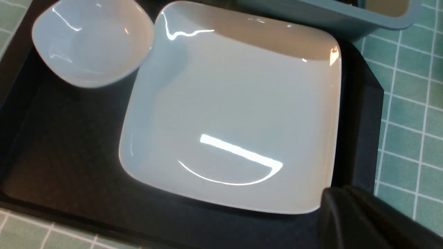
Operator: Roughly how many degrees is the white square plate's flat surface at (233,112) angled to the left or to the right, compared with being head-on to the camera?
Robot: right by 6 deg
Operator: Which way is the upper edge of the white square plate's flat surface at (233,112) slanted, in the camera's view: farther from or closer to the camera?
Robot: farther
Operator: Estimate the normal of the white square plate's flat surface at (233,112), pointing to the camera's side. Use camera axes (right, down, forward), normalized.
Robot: x=0.07, y=-0.31, z=-0.95
